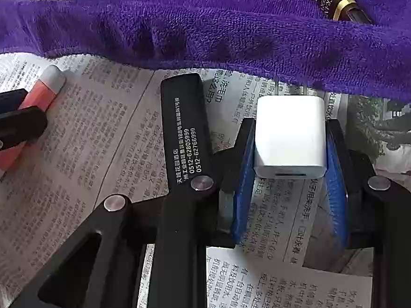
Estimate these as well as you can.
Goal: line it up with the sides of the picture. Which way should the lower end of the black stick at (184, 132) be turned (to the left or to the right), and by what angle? Turn it 2° to the left
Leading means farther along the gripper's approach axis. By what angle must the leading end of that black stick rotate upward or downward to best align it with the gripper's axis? Turn it 38° downward
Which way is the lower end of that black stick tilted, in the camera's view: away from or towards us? Towards us
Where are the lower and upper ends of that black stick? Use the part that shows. (188, 191) and (183, 72)
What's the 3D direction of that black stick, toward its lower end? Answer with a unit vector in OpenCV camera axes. (0.07, 0.94, -0.33)
